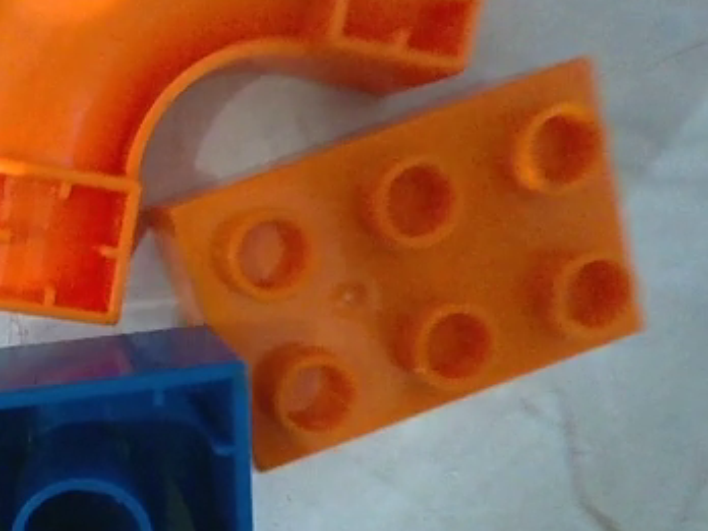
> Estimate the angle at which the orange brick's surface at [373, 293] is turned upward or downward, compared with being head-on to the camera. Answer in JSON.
{"direction": "down", "degrees": 6}
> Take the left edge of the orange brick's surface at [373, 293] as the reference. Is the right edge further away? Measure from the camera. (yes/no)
yes
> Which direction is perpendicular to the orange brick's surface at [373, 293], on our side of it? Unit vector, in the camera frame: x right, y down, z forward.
[0.38, 0.06, -0.92]
